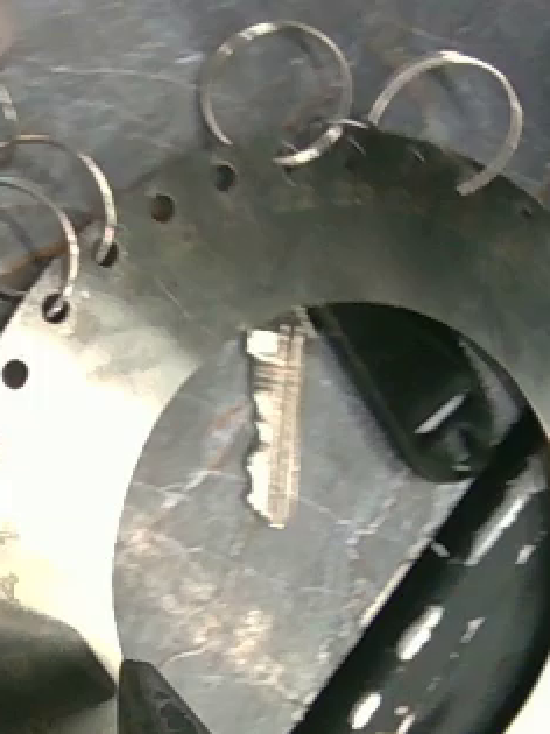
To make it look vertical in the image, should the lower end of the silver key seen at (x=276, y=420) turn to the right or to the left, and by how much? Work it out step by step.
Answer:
Ends: lower (x=274, y=527); upper (x=277, y=311)
Result: turn it right by 1 degree
